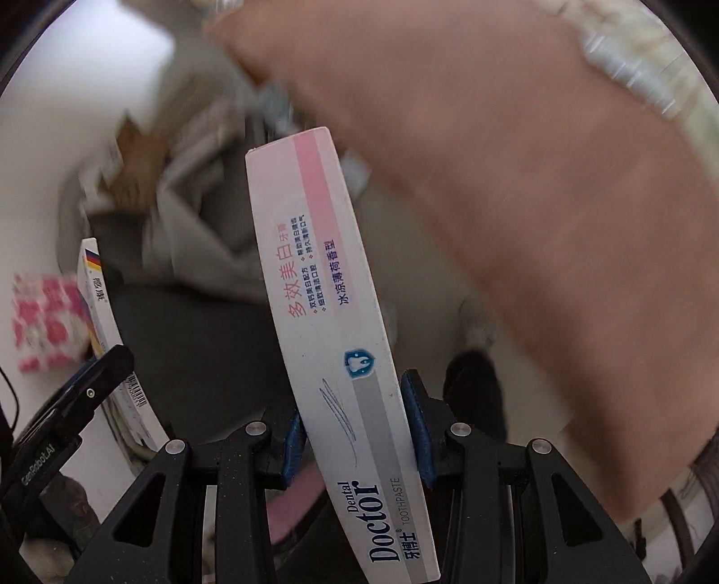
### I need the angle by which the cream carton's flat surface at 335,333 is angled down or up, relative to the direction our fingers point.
up by 13°

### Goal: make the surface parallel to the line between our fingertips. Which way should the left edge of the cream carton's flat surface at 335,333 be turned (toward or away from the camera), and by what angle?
turn it toward the camera by 7°

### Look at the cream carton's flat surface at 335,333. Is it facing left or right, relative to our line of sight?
left

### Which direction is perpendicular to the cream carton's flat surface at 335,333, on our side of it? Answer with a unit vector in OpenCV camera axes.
[-0.12, -0.02, -0.99]

